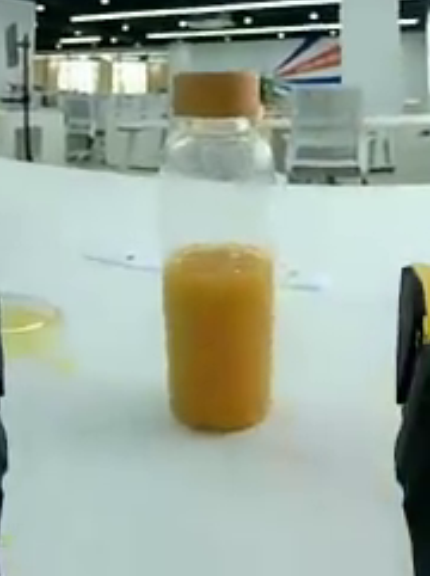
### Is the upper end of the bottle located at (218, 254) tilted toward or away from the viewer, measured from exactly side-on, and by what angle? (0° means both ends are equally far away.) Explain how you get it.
Ends: upper (211, 73); lower (226, 431)
Axis, lower to upper (right, down, forward): [-0.04, -0.94, -0.35]
Result: 19 degrees toward.

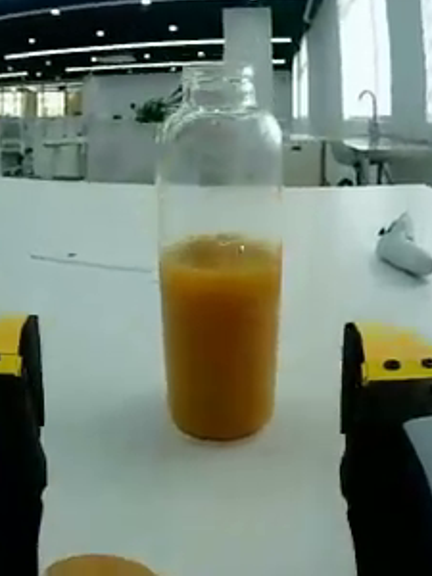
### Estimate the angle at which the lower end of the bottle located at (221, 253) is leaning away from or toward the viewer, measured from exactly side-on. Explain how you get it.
Ends: lower (217, 438); upper (221, 65)
Axis, upper to lower (right, down, forward): [-0.01, 0.93, 0.36]
Result: 20 degrees away.

